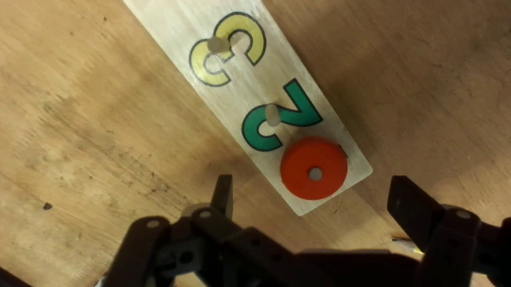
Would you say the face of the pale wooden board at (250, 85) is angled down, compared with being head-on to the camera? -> Yep
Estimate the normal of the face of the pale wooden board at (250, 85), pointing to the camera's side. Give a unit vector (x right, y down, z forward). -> x=-0.02, y=0.35, z=-0.94
